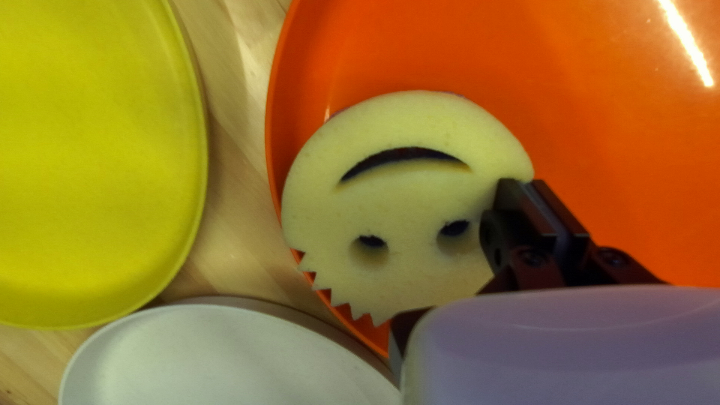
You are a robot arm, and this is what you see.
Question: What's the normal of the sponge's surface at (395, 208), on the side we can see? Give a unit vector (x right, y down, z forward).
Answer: (-0.06, 0.45, -0.89)

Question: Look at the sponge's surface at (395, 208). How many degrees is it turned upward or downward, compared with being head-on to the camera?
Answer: down by 28 degrees

